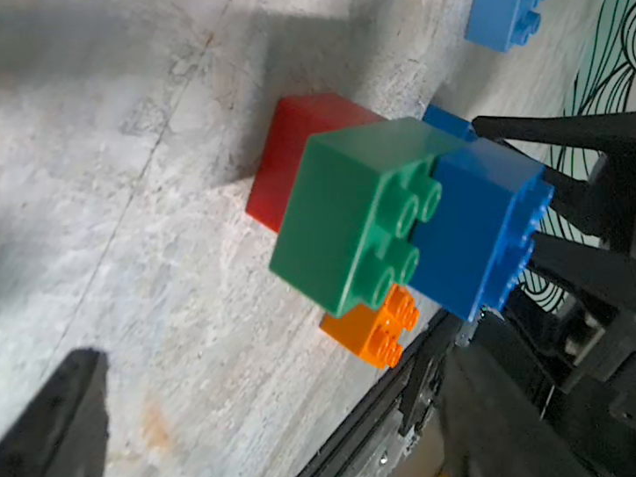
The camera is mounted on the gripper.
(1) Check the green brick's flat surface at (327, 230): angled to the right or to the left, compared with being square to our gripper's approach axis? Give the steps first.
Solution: Normal (right, down, forward): x=-0.45, y=0.20, z=-0.87
Fingers: x=-0.06, y=-0.70, z=0.71
Result: left
